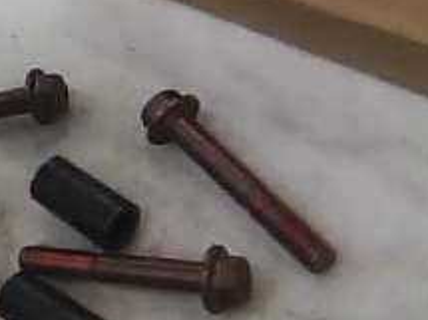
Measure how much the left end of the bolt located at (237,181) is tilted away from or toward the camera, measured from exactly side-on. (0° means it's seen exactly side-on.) Away by 22°
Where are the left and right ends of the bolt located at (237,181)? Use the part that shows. (151,100) and (330,267)
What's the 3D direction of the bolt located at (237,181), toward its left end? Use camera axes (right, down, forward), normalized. [-0.65, -0.65, 0.39]
